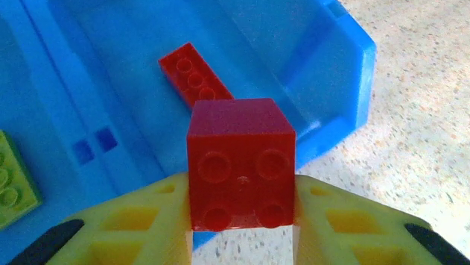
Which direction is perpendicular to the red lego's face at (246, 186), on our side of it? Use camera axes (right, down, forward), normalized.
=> (0.04, 0.25, -0.97)
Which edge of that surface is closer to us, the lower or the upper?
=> upper
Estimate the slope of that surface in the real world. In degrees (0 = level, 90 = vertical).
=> 27 degrees
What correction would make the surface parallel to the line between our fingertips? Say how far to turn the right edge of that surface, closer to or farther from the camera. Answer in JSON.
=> {"turn": "closer", "degrees": 4}
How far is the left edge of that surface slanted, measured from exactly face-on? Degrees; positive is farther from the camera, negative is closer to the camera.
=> -5
